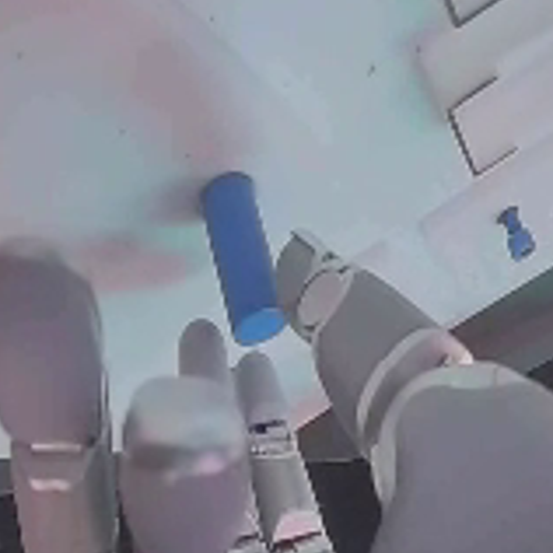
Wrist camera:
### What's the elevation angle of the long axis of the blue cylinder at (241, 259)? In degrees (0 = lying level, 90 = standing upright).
86 degrees

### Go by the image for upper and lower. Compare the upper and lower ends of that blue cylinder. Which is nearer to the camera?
the lower end

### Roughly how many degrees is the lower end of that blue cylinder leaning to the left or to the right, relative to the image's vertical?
12 degrees to the right

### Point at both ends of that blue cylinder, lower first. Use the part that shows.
(259, 342) and (224, 174)

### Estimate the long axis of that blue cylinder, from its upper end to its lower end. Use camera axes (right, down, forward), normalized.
(0.25, 0.82, -0.51)

